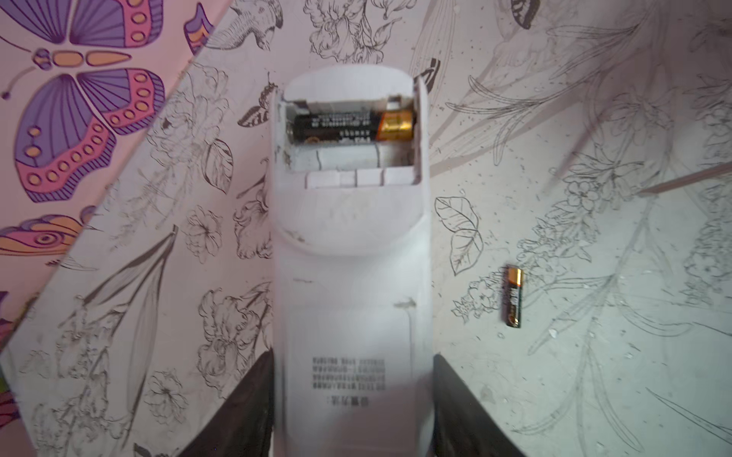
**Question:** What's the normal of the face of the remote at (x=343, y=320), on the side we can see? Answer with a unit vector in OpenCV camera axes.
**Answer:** x=-0.04, y=-0.05, z=-1.00

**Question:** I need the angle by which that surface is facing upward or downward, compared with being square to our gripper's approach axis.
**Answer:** 30° upward

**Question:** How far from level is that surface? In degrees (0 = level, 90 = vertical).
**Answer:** 11°

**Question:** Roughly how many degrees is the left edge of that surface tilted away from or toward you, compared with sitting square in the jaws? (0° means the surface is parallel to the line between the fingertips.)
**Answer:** 6° away from me

